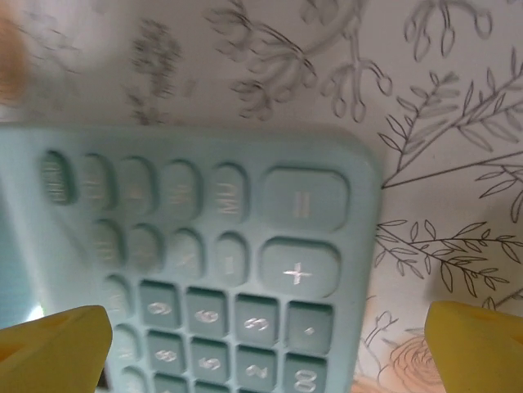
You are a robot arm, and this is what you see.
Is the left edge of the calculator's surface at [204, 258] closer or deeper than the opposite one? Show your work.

Normal (right, down, forward): [-0.21, 0.37, -0.91]
Result: Deeper

